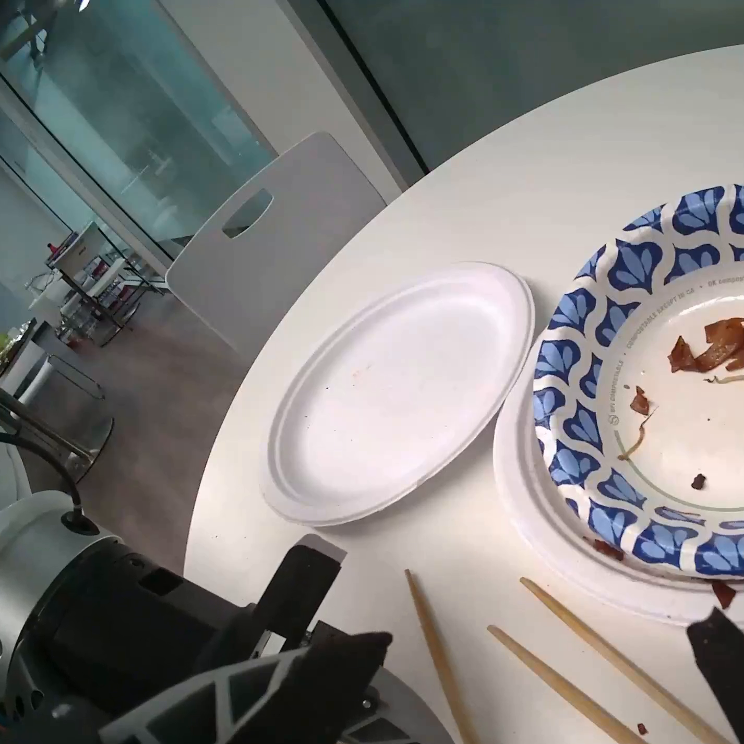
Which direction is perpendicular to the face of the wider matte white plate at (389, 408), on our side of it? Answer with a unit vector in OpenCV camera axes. [-0.59, -0.64, -0.49]
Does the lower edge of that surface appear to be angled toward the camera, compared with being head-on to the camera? Yes.
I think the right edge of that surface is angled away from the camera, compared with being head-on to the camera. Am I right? No.
